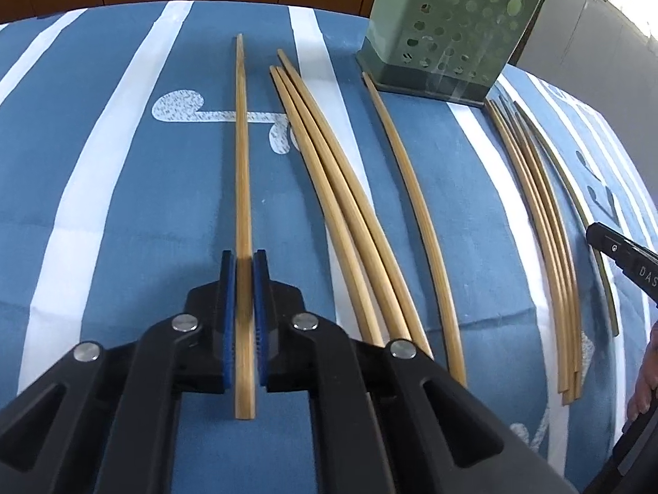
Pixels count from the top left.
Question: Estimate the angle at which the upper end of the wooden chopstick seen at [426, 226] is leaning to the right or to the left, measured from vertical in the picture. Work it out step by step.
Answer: Ends: upper [364, 72]; lower [459, 387]
Result: 17° to the left

